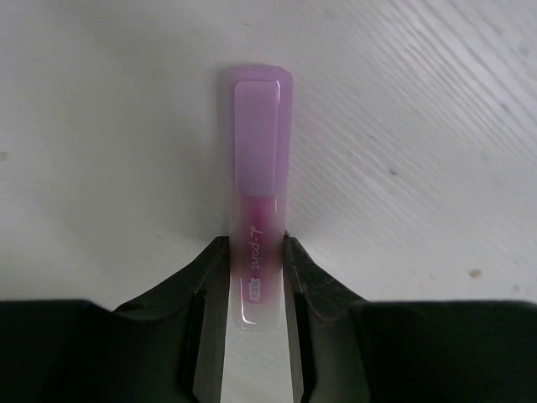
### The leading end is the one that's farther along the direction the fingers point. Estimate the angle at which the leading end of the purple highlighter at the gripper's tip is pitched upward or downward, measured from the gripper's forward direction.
upward by 63 degrees

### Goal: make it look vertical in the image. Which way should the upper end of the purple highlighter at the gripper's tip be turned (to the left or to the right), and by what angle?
turn it to the left by 1 degree

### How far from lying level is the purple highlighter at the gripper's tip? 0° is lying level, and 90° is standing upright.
0 degrees

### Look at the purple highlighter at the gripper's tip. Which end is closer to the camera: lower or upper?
the upper end

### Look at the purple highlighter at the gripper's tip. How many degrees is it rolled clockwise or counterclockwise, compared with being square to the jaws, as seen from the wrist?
clockwise by 2 degrees

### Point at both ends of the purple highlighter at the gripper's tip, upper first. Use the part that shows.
(260, 65) and (256, 329)

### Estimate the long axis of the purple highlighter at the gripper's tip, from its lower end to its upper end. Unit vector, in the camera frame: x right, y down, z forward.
(0.03, -0.92, -0.39)

